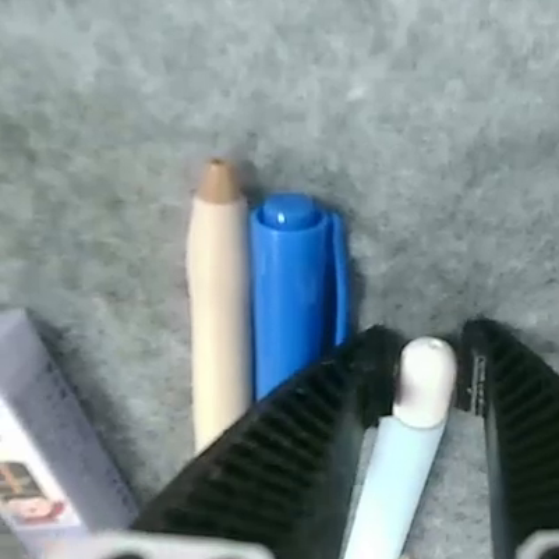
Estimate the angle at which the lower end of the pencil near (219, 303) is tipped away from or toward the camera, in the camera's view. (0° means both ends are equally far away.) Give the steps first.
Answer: Ends: lower (220, 451); upper (217, 159)
Axis, upper to lower (right, down, forward): [-0.03, 0.89, 0.46]
Result: 31 degrees away
